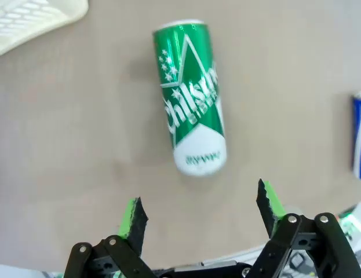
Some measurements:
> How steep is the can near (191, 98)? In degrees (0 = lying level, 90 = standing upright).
1°
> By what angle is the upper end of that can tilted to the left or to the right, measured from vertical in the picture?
9° to the left
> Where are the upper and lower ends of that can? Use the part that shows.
(179, 20) and (203, 175)
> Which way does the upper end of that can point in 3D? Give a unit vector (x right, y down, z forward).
(-0.16, -0.95, -0.28)
